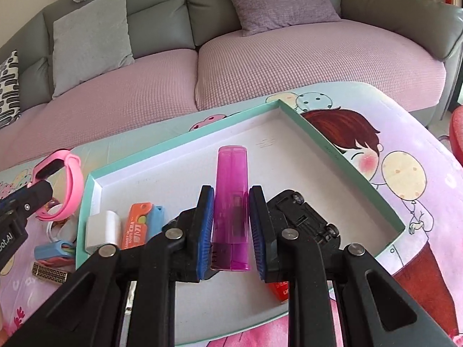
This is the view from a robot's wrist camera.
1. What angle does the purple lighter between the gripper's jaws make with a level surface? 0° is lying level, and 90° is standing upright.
12°
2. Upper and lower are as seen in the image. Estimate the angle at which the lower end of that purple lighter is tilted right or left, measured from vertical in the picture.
left by 1°
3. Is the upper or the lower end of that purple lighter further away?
the upper end
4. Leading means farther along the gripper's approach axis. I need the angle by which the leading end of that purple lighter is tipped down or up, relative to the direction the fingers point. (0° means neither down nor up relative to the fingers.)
up by 37°
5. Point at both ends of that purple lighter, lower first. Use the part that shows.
230,271 and 231,145
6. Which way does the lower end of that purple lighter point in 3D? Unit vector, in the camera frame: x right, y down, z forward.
(-0.01, 0.88, -0.47)
